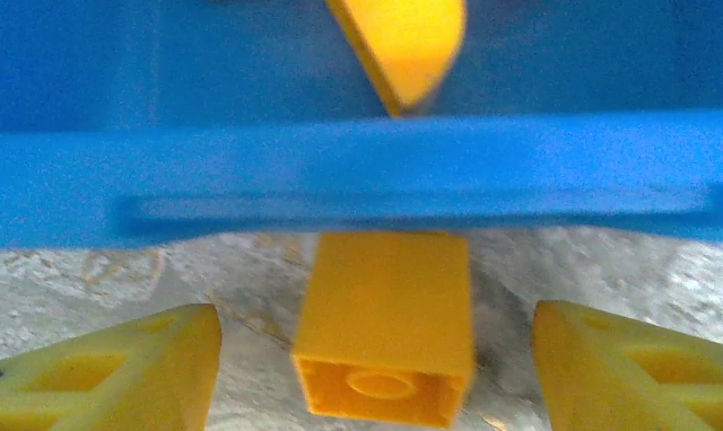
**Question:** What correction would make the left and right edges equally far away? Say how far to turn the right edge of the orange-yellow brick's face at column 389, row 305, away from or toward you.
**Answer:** turn it toward me by 3°

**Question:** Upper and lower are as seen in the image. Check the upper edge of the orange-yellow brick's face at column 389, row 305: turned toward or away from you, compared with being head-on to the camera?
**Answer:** away from me

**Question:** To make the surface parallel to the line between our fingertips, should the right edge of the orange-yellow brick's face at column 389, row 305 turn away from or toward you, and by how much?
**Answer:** turn it toward me by 1°

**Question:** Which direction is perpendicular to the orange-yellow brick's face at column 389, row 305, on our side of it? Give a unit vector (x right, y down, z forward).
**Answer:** x=-0.01, y=-0.58, z=-0.82

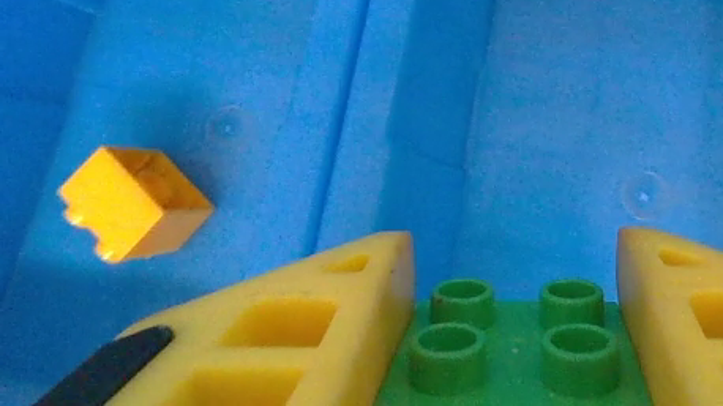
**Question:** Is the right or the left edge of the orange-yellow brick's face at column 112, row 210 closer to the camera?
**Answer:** the right edge

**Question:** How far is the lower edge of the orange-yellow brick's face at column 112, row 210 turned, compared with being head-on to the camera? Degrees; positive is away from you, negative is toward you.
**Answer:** 0

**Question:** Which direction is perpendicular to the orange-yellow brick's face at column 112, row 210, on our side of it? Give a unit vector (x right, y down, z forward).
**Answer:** x=-0.25, y=0.03, z=-0.97

